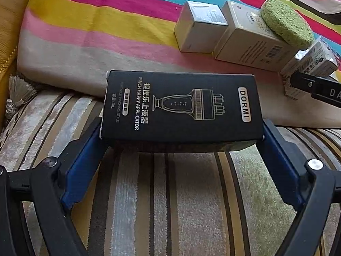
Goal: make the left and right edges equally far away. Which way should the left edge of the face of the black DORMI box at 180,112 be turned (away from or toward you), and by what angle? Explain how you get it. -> Normal (right, down, forward): [0.02, -0.26, -0.96]
Result: Turn it 4 deg away from me
